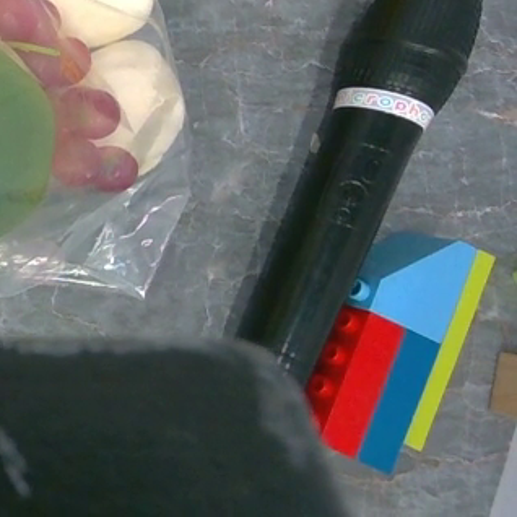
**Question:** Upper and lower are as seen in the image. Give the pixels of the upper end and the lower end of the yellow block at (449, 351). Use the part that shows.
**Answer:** (487, 253) and (412, 448)

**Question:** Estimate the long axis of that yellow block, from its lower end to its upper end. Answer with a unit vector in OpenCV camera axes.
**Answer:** (0.36, -0.92, 0.13)

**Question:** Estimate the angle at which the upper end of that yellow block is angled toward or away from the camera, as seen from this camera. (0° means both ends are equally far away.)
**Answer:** Away by 6 degrees

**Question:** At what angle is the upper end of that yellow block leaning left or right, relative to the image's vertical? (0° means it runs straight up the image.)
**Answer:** Right by 21 degrees

